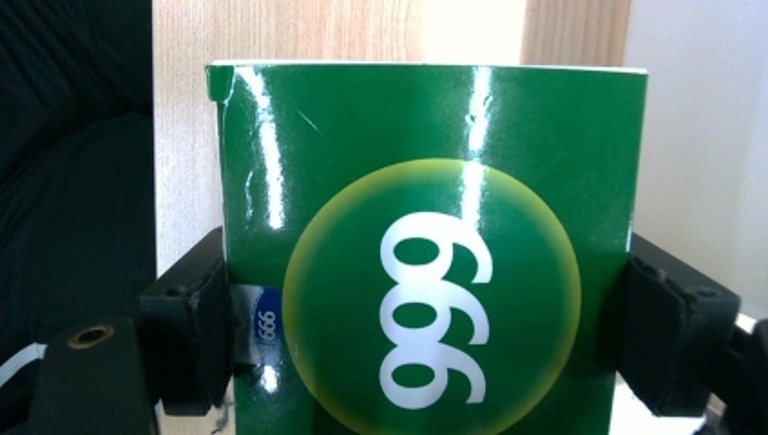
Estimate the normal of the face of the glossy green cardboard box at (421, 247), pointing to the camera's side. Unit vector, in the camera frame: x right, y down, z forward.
x=0.02, y=0.18, z=-0.98

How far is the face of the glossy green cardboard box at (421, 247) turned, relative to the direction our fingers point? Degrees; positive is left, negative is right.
-1

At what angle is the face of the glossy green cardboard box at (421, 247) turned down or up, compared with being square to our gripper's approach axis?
Up by 8 degrees.

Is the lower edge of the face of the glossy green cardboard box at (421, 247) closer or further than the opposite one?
Further.

